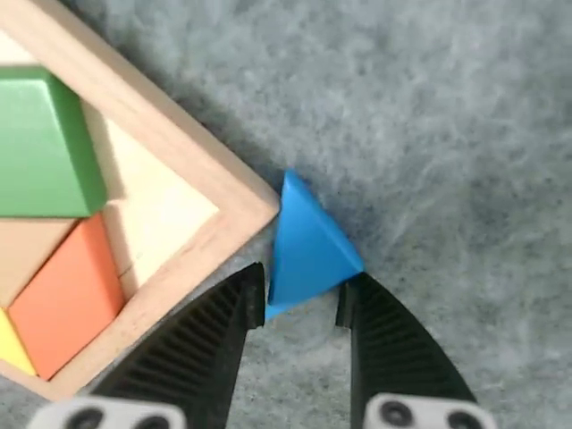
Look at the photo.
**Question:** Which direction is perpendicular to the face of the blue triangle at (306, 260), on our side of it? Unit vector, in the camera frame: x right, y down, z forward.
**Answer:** x=-0.04, y=0.50, z=-0.87

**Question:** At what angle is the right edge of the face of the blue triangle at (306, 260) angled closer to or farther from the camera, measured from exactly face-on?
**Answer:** 0°

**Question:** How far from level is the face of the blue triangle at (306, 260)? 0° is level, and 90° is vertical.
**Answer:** 3°

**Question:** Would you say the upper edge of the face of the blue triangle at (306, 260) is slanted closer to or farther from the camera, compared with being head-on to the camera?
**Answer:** Closer

